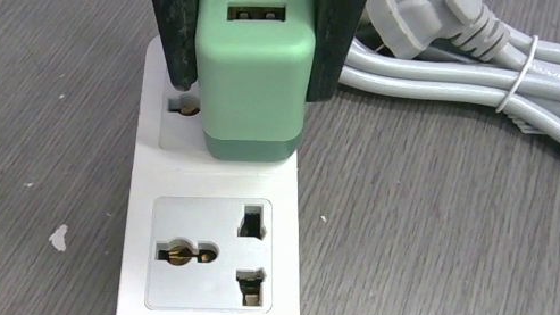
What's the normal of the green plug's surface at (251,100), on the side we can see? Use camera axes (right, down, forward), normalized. [0.01, 0.82, -0.58]
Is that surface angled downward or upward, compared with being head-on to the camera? downward
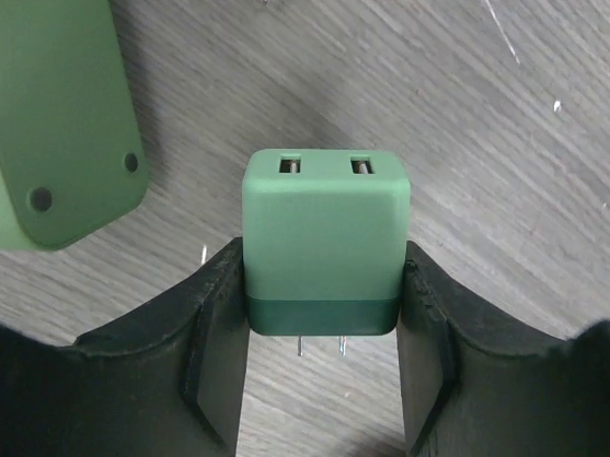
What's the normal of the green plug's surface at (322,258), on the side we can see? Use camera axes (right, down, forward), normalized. [-0.03, 0.38, -0.93]
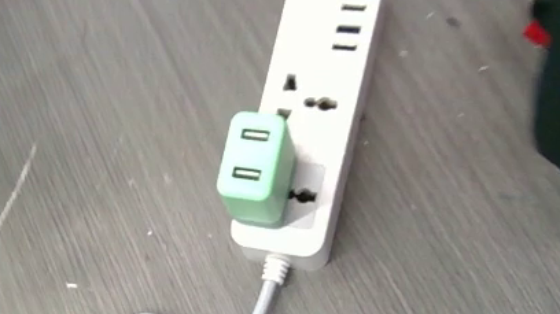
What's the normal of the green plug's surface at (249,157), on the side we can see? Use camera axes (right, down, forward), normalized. [-0.16, -0.37, -0.92]
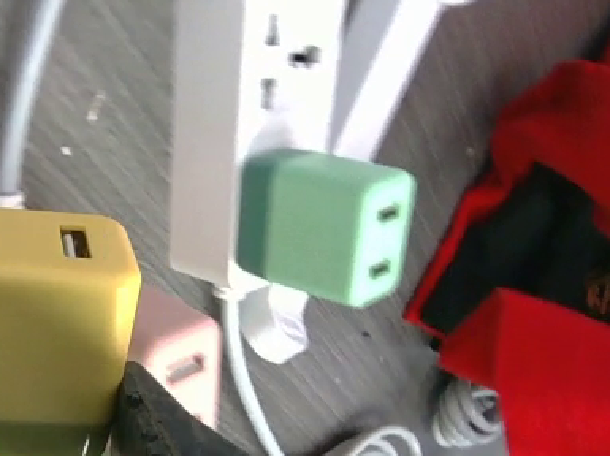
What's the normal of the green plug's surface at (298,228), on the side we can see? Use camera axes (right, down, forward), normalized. [-0.58, 0.19, -0.80]
